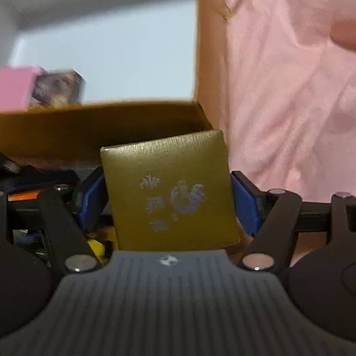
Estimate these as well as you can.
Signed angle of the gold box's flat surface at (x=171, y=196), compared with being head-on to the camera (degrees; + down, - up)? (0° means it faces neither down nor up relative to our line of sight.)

4

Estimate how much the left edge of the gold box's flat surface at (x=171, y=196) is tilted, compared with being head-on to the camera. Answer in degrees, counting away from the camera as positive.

-5

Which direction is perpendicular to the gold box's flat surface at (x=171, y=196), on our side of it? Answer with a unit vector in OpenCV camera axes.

[0.12, 0.00, -0.99]

